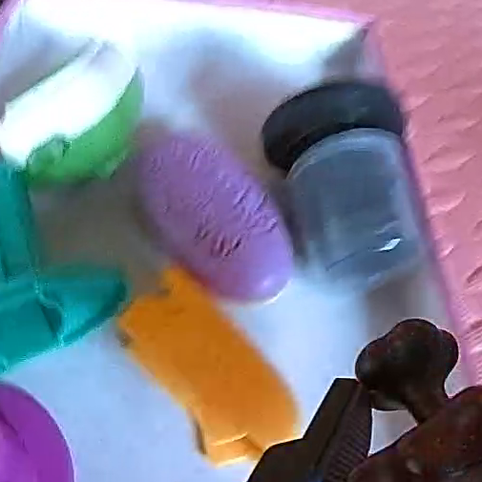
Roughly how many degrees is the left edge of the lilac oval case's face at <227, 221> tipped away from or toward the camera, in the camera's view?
Toward by 5 deg.
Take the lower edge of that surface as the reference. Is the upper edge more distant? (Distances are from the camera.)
Yes.
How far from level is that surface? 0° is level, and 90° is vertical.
4 deg.
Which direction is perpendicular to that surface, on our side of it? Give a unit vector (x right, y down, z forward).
[0.08, -0.62, -0.78]
